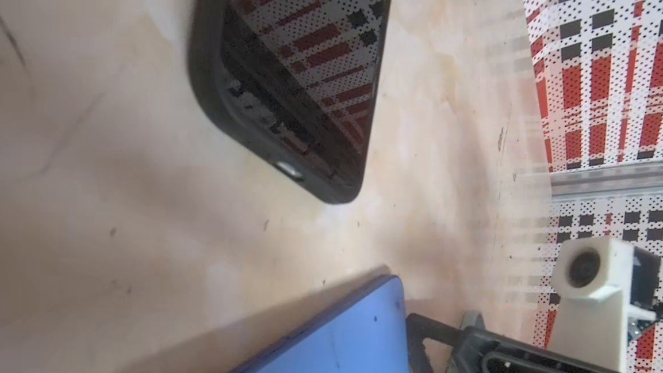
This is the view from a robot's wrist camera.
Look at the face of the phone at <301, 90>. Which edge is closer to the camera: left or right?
the left edge
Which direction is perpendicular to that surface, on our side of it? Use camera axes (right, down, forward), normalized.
x=0.82, y=-0.06, z=-0.57
